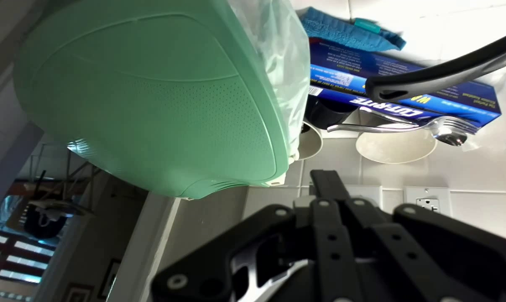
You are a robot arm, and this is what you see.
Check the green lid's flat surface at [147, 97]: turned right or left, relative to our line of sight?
left
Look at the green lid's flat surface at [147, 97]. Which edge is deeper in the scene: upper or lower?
the lower edge
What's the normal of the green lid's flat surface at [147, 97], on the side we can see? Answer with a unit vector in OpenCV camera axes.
[-0.33, 0.70, -0.63]
